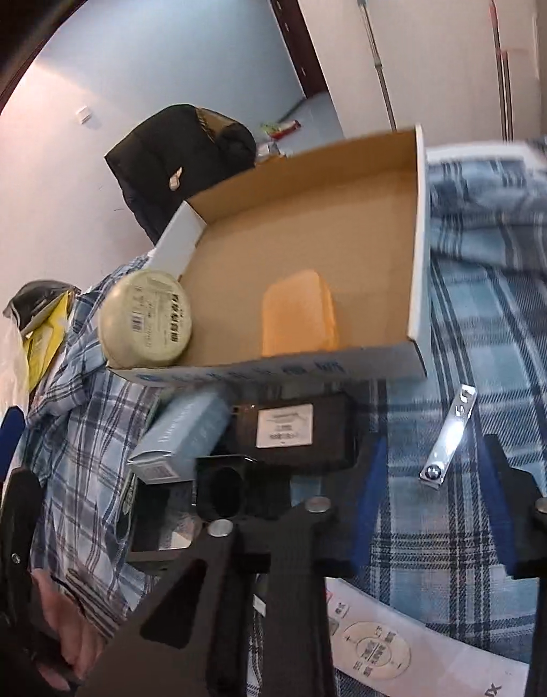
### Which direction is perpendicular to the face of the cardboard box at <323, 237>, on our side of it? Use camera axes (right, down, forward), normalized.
[-0.54, -0.44, -0.72]

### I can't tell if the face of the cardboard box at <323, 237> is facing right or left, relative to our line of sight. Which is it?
Left

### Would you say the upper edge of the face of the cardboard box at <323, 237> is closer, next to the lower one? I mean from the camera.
Nope

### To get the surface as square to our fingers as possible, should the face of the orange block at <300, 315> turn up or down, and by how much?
Turn it down by 40°

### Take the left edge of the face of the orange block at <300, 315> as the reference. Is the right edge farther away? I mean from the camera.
Nope

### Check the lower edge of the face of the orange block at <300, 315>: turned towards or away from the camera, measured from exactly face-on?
Towards

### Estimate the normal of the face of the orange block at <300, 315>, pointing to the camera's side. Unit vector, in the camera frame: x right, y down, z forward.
[-0.53, -0.45, -0.72]

